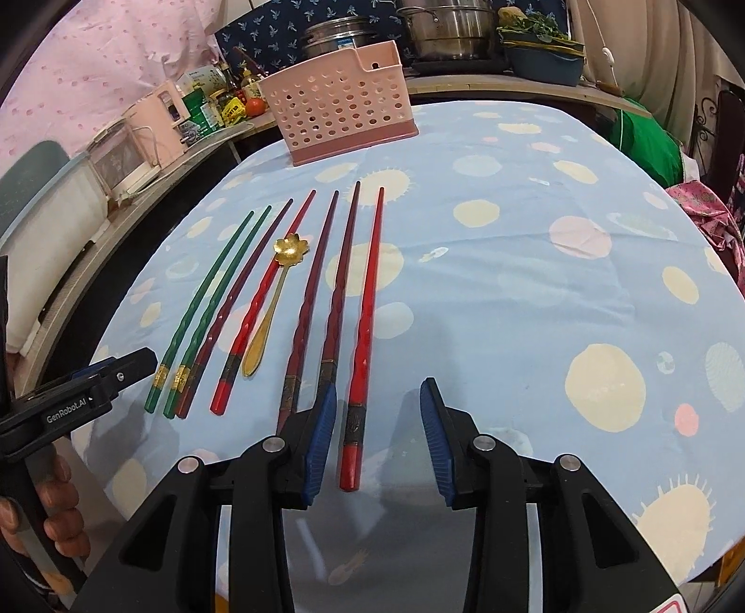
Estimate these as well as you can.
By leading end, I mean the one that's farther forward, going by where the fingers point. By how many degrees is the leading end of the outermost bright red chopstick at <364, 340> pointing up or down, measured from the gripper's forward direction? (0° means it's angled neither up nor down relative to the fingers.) up by 38 degrees
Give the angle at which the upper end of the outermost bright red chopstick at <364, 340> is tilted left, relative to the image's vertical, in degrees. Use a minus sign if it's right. -6
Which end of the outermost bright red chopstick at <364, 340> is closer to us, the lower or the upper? lower
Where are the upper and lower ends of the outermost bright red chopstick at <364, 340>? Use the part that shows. <382, 187> and <348, 492>
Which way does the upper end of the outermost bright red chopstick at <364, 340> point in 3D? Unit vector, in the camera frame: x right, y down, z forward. [0.08, -0.77, 0.63]
